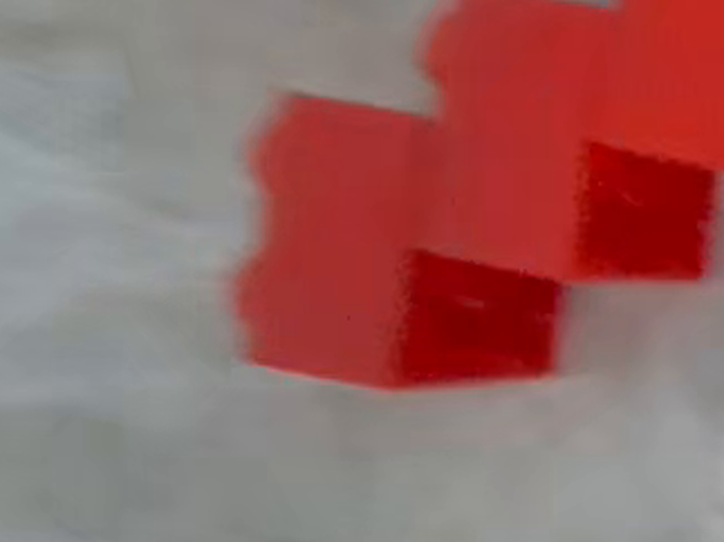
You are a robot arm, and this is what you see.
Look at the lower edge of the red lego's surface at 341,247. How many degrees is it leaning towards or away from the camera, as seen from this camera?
1° away from the camera
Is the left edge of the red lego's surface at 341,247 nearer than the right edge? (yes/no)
no
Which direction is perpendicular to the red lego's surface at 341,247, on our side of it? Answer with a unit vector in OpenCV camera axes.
(-0.63, 0.03, -0.78)
